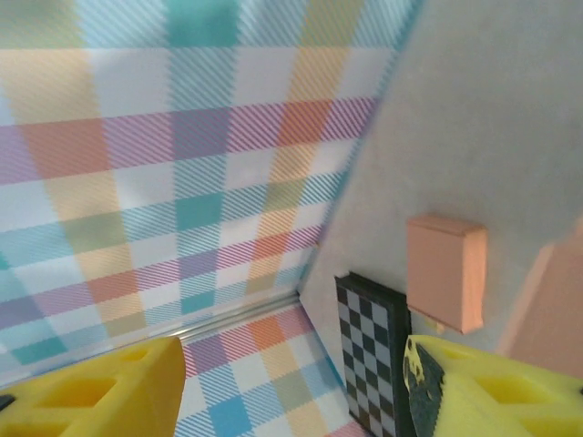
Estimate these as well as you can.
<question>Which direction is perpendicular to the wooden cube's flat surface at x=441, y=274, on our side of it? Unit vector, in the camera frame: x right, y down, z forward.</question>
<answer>[-0.87, 0.21, -0.46]</answer>
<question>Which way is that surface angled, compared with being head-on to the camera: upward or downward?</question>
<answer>downward</answer>
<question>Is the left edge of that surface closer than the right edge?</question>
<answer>no</answer>
